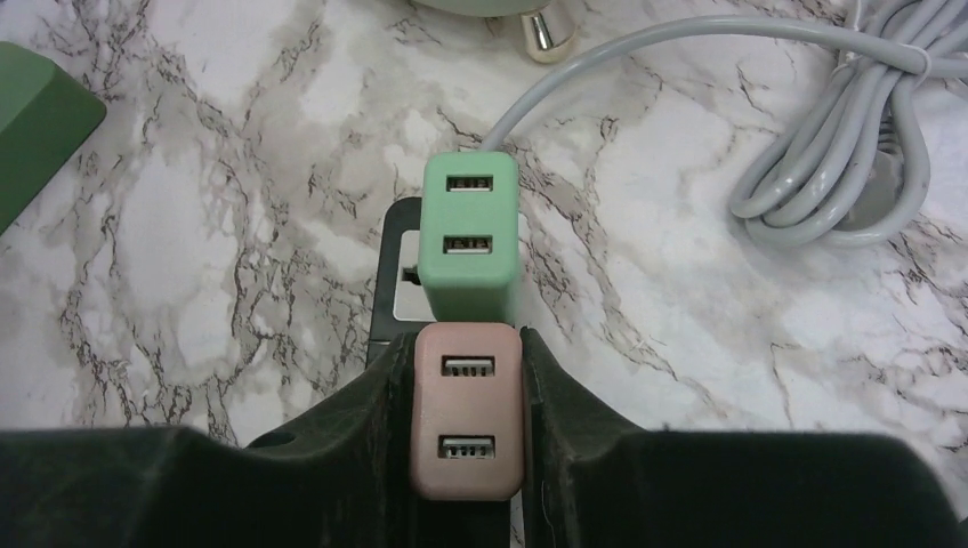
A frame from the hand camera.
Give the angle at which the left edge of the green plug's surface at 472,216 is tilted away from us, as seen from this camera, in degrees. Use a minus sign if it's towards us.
4

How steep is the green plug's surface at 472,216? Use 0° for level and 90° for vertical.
3°

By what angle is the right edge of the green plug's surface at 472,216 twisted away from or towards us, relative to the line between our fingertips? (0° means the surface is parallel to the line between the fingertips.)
Towards by 2°

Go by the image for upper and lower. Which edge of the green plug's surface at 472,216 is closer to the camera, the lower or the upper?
Lower

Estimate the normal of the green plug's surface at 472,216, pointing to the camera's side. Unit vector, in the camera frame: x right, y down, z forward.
(-0.04, -0.31, -0.95)

